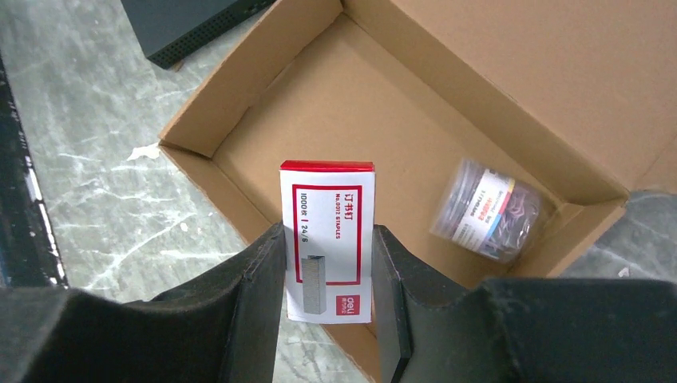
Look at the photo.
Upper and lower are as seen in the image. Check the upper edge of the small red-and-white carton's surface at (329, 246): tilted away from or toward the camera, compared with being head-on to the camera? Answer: toward
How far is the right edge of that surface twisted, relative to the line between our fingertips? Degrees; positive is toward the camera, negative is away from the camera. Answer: 2
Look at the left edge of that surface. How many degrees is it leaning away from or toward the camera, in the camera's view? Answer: 5 degrees away
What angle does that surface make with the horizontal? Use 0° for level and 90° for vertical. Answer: 23 degrees
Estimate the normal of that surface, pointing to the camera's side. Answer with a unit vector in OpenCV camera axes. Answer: [-0.05, 0.31, -0.95]
